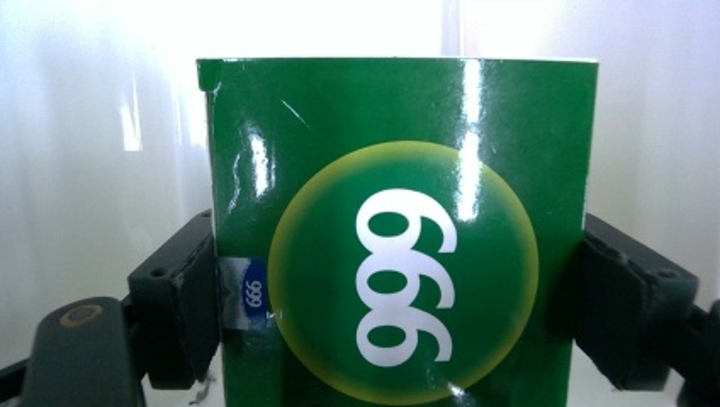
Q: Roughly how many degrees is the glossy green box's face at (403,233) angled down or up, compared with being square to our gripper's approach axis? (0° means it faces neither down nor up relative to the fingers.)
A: 9° up
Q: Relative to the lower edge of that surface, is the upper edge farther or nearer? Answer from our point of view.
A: nearer
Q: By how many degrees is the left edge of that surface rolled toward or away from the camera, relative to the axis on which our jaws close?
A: 0°
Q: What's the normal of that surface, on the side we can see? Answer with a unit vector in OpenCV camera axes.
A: (0.01, 0.15, -0.99)
